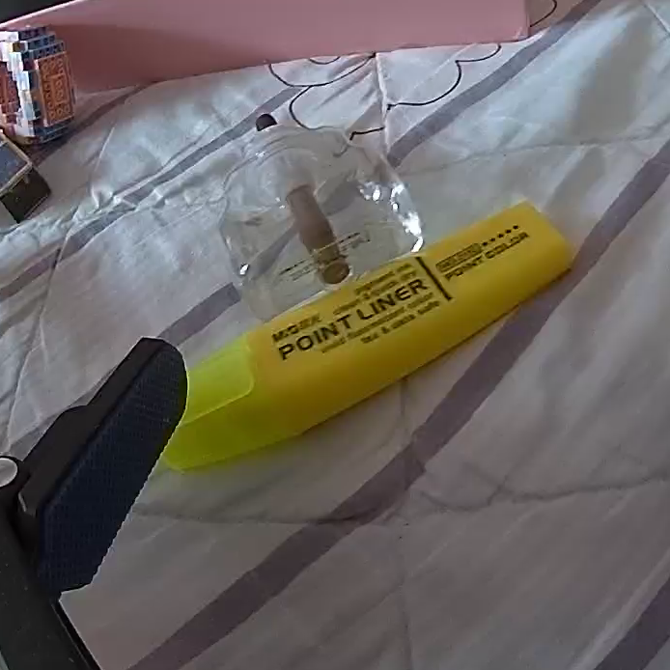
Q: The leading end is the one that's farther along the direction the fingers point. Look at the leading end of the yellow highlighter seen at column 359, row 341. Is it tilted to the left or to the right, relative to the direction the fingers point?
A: right
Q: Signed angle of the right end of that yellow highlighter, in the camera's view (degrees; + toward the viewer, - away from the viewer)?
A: -4
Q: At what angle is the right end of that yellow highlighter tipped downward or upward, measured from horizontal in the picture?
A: 29° up
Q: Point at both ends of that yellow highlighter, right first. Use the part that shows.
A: column 557, row 225 and column 157, row 446
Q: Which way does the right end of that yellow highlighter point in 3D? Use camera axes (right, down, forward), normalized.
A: [0.87, -0.49, 0.03]
